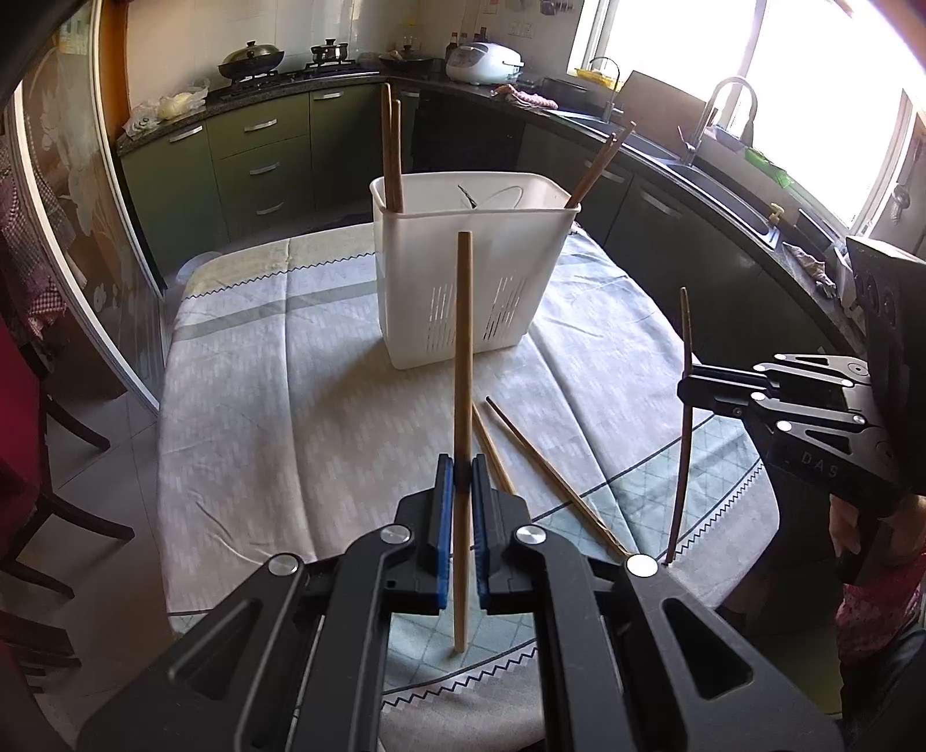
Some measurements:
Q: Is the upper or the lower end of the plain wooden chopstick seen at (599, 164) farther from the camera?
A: lower
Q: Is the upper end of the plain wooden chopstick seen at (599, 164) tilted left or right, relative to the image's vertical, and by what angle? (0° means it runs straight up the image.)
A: 36° right
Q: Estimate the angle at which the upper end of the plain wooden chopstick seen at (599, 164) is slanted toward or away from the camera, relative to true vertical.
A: 4° away
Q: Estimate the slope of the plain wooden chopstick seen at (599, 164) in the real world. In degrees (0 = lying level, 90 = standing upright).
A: 75°
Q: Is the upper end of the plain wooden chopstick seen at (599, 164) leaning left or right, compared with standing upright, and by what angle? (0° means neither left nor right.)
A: 14° right
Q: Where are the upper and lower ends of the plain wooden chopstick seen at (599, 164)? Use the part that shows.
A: (631, 120) and (567, 209)
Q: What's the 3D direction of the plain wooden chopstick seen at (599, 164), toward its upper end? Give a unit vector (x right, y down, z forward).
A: (0.38, -0.51, -0.77)
